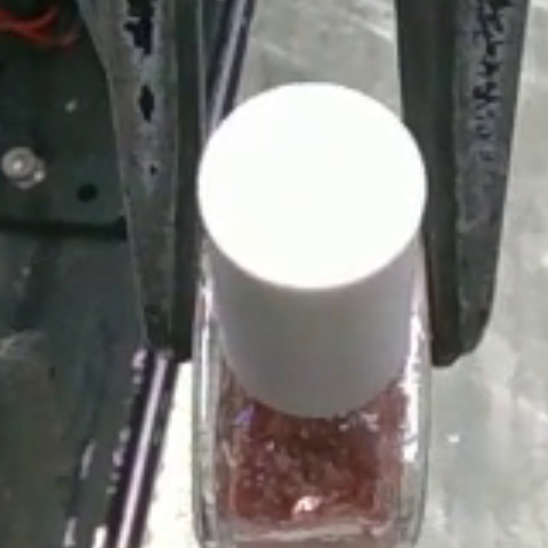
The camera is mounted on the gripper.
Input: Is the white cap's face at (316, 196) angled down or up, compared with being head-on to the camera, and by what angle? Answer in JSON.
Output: {"direction": "up", "degrees": 13}
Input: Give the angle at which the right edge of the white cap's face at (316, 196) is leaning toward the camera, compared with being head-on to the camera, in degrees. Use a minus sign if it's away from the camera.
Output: -1
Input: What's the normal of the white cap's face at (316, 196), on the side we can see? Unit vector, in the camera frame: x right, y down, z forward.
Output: (-0.01, -0.17, -0.99)
